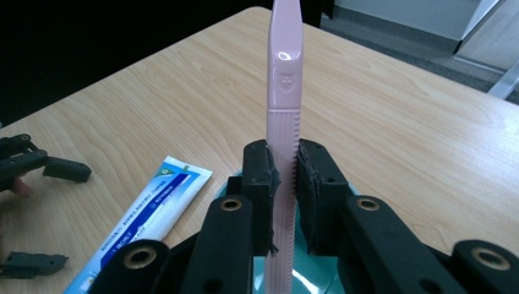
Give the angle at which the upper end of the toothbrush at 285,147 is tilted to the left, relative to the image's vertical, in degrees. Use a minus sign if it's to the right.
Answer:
0
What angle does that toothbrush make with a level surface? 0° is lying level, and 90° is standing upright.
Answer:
52 degrees.
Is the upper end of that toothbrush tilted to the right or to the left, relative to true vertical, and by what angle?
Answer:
3 degrees right.
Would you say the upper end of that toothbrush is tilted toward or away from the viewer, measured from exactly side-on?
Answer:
Toward.
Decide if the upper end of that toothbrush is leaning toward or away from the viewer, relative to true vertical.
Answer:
Away.
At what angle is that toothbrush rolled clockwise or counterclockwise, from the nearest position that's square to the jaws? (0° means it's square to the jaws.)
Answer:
1 degree CCW.
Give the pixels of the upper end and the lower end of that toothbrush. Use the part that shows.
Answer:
286,0 and 284,293
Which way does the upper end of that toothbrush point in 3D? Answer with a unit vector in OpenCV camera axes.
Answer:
[-0.01, -0.97, -0.23]
